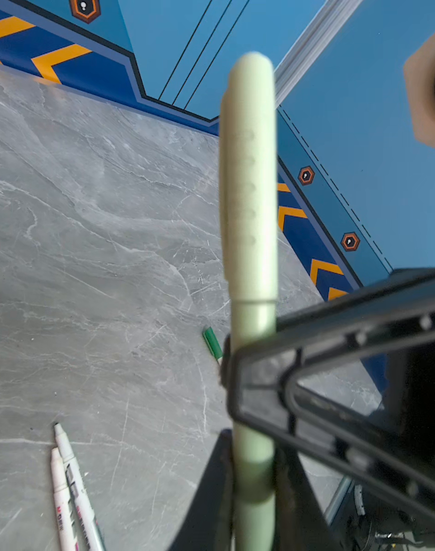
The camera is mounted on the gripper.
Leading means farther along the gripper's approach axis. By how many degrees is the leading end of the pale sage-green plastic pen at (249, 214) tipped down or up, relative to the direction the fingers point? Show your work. Ends: upper (242, 52); lower (255, 353)
Axis, lower to upper (right, down, forward): (-0.04, -1.00, -0.01)
Fingers: (0.10, -0.46, 0.88)
Result: 63 degrees up
